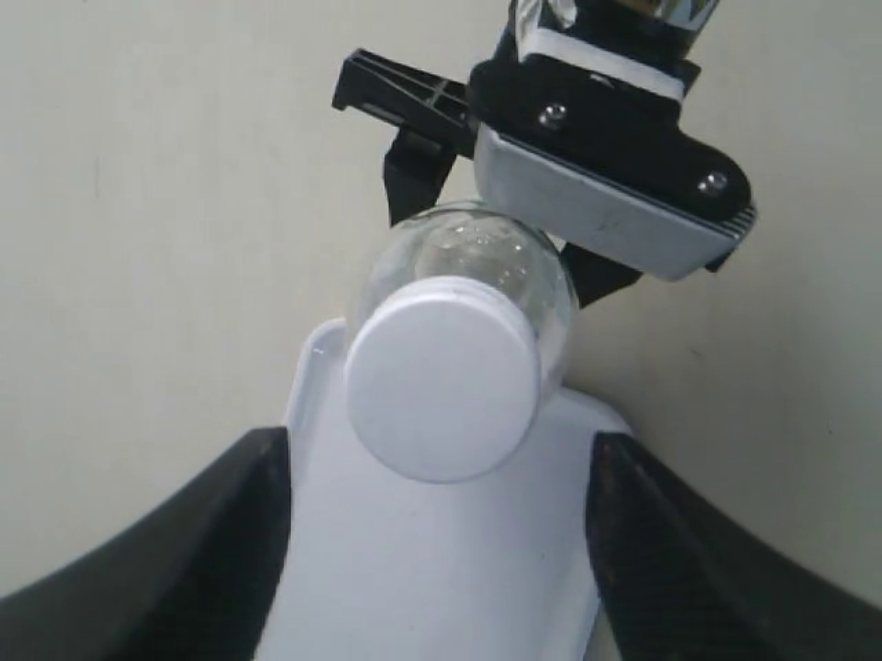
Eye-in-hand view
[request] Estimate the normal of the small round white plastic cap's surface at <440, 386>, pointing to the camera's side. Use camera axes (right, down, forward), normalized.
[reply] [-0.26, 0.15, -0.95]
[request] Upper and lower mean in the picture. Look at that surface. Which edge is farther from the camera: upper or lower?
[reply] The lower edge
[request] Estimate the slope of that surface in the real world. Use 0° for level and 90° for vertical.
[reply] 7°
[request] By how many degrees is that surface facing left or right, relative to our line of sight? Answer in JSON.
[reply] {"direction": "left", "degrees": 16}
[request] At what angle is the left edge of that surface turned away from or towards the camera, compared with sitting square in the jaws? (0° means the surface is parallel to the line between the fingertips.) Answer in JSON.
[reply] {"direction": "away", "degrees": 15}
